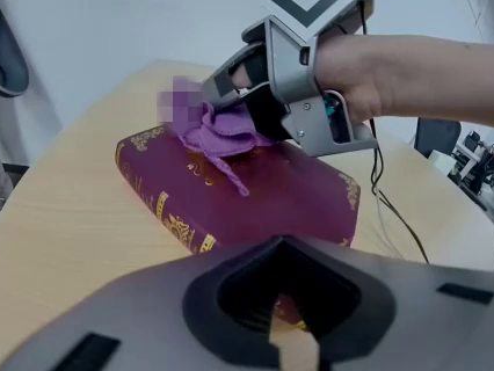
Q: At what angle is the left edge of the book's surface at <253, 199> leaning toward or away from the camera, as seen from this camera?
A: toward by 10 deg
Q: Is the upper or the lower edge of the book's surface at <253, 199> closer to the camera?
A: lower
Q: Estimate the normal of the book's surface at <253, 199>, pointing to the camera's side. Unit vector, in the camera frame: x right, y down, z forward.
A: (0.11, -0.66, -0.75)
